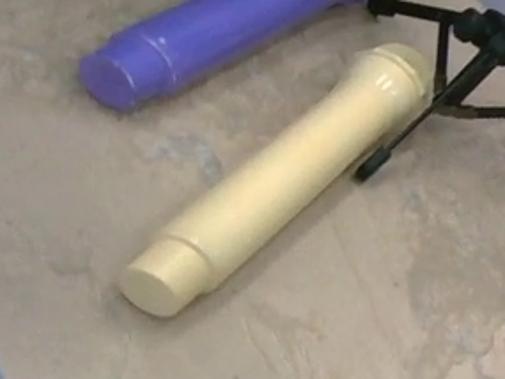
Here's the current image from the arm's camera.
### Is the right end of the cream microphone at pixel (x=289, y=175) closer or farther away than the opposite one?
farther away

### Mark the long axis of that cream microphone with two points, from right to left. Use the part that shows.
(x=423, y=56) and (x=140, y=308)

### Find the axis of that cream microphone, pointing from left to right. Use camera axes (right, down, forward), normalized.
(0.54, -0.53, 0.66)

